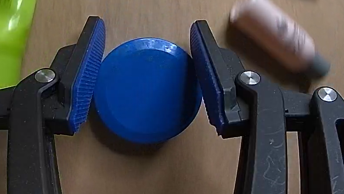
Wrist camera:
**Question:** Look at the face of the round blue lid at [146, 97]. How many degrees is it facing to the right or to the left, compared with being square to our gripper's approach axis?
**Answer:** right by 5 degrees

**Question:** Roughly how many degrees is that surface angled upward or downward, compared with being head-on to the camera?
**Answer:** down by 7 degrees

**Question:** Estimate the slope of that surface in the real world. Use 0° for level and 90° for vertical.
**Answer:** 5 degrees

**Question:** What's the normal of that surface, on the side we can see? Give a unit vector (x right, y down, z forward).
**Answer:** [0.17, 0.11, -0.98]

